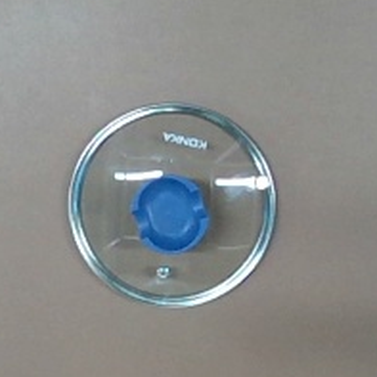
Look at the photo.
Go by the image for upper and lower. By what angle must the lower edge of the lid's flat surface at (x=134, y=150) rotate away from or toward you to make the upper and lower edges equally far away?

Turn it toward me by 3 degrees.

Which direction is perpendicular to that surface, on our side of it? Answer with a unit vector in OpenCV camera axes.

x=0.00, y=0.11, z=-0.99

